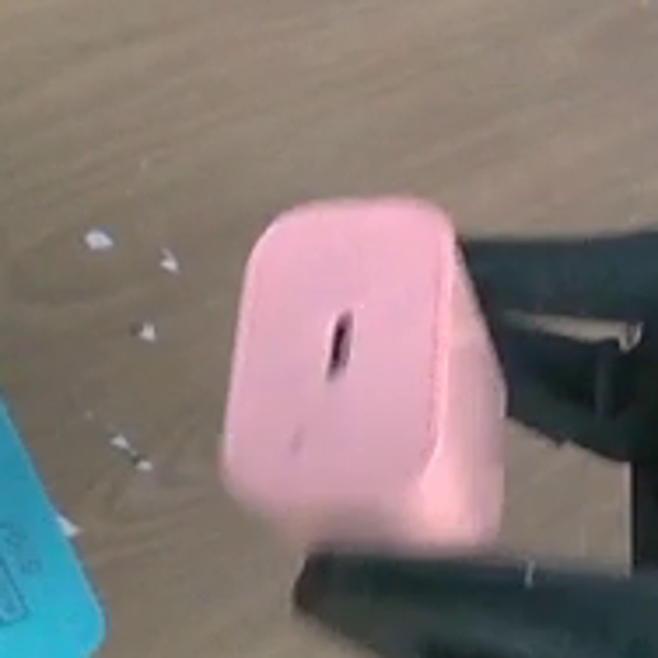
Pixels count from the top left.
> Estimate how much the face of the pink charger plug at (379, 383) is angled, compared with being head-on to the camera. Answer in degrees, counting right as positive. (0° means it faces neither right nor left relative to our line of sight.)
-9
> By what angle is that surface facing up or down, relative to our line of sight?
27 deg up
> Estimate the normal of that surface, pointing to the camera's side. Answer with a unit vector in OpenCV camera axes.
[-0.17, -0.48, -0.86]
